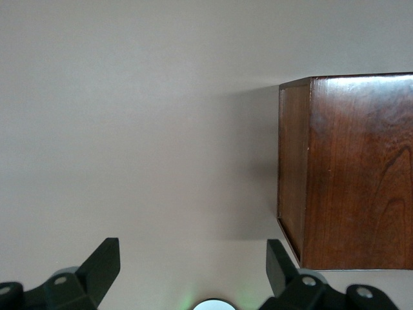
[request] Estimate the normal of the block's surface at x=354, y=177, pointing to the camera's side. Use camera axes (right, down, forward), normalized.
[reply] (-0.05, 0.20, -0.98)
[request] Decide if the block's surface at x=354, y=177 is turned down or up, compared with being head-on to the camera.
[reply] Down.
